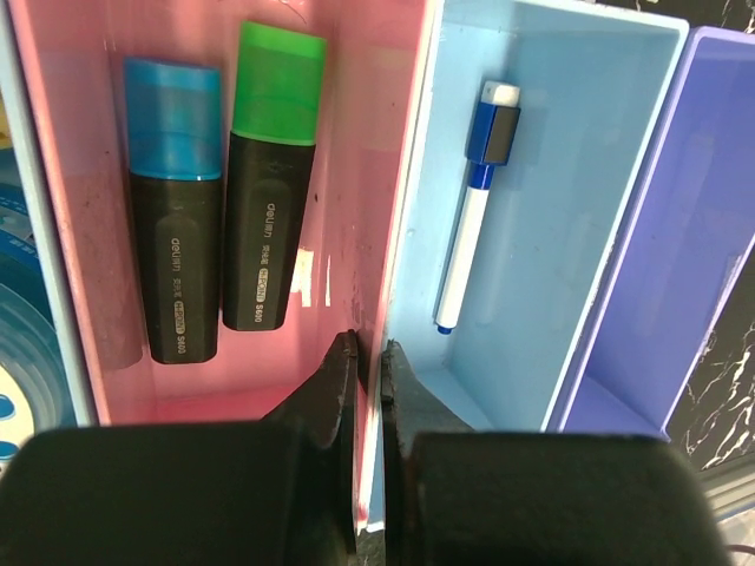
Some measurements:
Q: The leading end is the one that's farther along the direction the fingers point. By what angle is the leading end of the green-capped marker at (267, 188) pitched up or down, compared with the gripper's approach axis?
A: 66 deg up.
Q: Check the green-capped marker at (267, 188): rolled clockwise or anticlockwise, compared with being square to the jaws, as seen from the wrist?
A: Clockwise.
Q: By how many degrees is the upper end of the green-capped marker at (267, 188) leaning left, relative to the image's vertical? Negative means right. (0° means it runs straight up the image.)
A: -6
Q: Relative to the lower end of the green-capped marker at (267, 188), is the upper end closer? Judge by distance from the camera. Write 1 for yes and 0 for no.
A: 1
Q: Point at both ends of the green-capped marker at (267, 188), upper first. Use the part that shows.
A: (284, 29) and (253, 331)
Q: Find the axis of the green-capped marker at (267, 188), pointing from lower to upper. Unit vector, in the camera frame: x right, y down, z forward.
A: [0.20, -0.88, -0.42]
